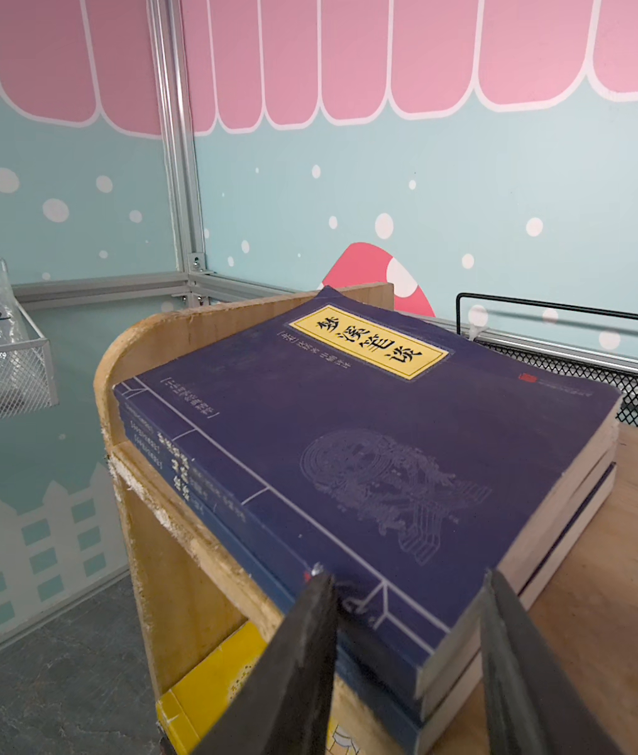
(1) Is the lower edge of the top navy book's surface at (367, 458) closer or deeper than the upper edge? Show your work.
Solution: Normal (right, down, forward): (-0.15, -0.87, -0.47)
Result: Closer.
